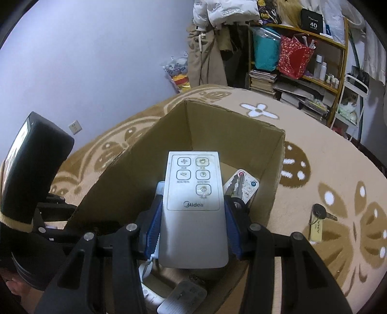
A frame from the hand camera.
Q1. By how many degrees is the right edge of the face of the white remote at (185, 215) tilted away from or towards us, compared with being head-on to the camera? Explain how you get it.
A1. Normal (right, down, forward): (0.09, -0.59, -0.80)
Result: Away by 2°

